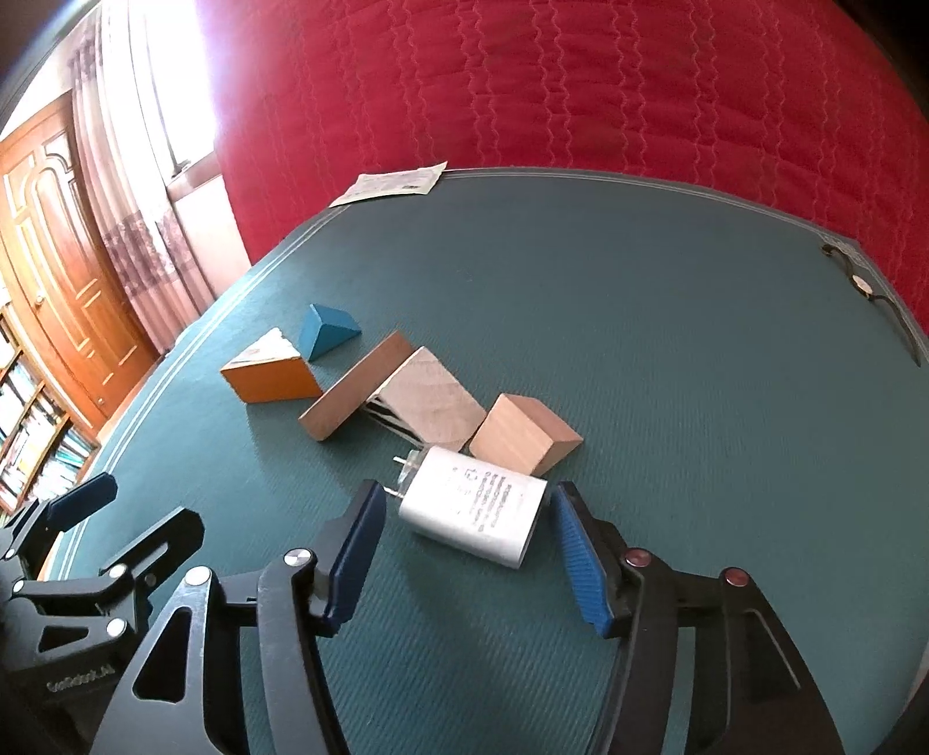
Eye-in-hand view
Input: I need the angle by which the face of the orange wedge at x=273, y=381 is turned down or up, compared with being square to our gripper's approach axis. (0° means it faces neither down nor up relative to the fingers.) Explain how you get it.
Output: Normal (right, down, forward): x=-0.03, y=0.71, z=-0.70
Fingers: x=0.00, y=-0.21, z=0.98
Result: Down by 33 degrees.
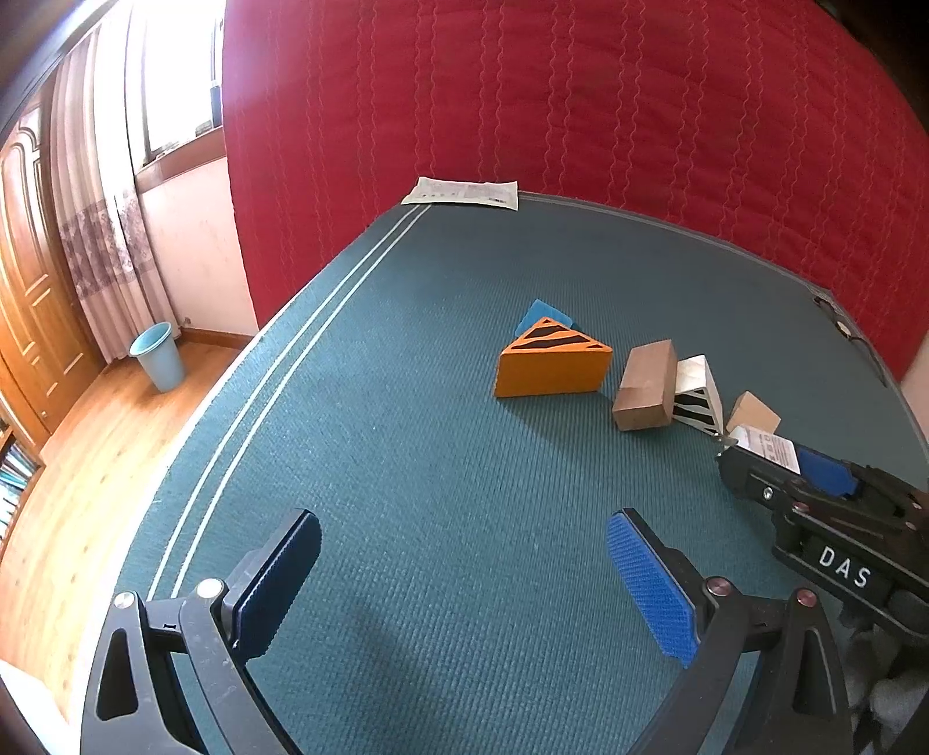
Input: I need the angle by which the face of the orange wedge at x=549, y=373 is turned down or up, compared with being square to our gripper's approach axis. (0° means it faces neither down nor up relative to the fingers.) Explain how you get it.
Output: Normal (right, down, forward): x=0.11, y=0.66, z=-0.74
Fingers: x=0.00, y=-0.18, z=0.98
Result: Down by 31 degrees.
